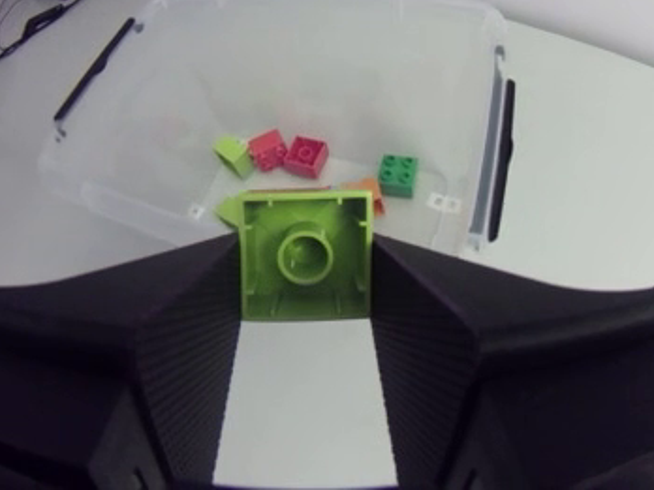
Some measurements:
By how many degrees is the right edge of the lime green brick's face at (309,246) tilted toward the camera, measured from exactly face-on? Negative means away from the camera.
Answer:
0
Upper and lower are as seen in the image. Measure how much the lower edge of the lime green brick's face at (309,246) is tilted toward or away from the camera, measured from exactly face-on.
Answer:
8 degrees away
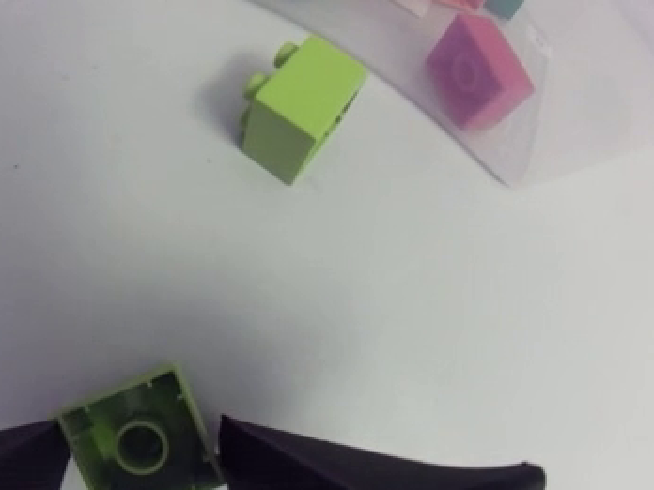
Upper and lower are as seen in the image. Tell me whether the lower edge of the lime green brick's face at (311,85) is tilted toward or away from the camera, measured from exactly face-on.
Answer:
toward
